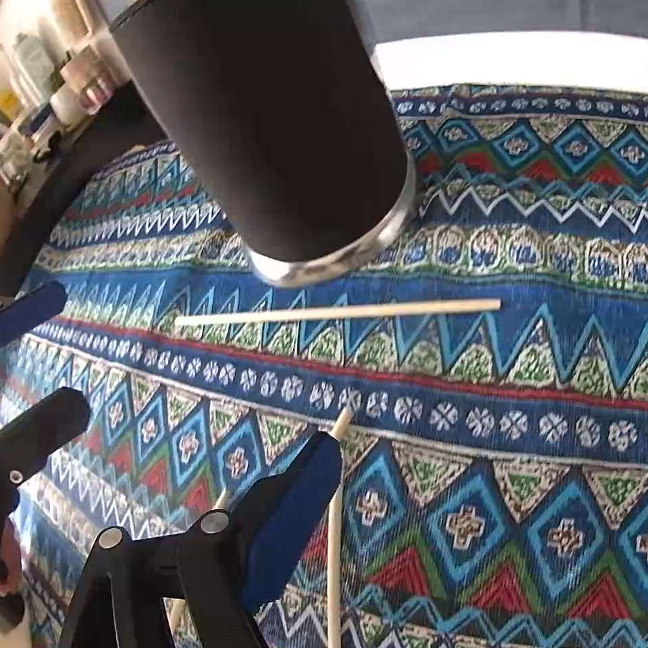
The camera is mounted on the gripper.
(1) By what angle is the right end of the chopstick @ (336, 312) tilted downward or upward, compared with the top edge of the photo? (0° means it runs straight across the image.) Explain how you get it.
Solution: Ends: right (500, 304); left (174, 322)
Result: 3° upward
